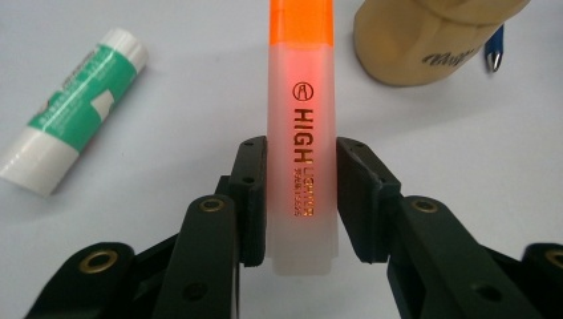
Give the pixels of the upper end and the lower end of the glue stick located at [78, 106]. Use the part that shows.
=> [132, 35] and [18, 186]
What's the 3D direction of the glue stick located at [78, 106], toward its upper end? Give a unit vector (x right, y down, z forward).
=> (0.34, -0.86, 0.37)
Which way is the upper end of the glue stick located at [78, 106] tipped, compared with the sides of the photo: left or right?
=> right
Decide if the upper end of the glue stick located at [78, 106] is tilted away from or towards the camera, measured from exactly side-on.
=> away
